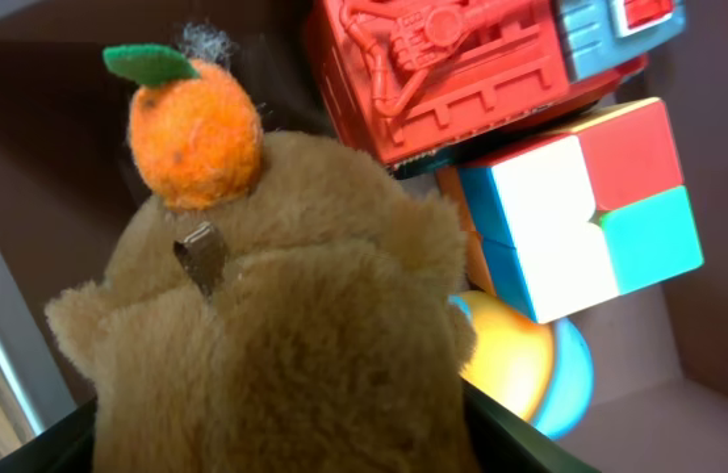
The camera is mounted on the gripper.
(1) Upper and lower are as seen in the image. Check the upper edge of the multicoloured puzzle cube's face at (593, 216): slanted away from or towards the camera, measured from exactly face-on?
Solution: towards the camera
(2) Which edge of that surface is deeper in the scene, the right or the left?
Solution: the right edge
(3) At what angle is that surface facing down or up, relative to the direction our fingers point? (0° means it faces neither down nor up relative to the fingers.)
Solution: up by 14°
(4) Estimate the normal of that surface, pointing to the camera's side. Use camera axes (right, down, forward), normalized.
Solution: x=0.14, y=0.18, z=-0.97
